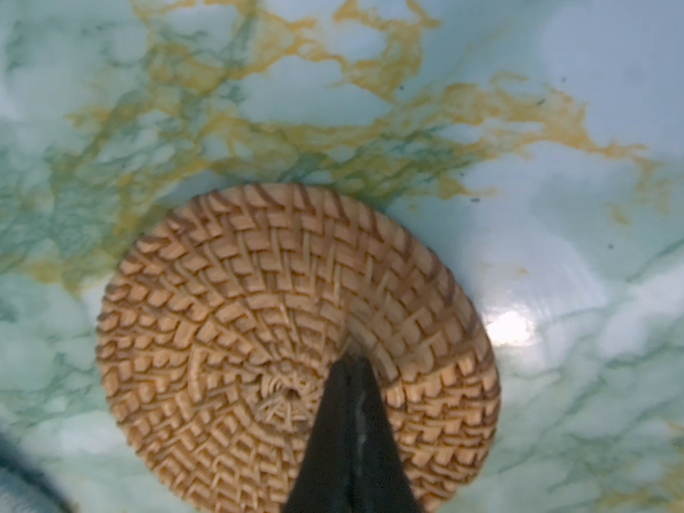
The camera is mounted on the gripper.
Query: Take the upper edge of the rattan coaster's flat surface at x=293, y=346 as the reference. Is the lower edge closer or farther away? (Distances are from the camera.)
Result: Farther away.
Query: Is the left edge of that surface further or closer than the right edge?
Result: Further.
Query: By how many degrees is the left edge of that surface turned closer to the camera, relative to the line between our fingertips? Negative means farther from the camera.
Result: -7
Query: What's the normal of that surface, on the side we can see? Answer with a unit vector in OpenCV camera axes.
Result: x=-0.12, y=0.43, z=-0.90
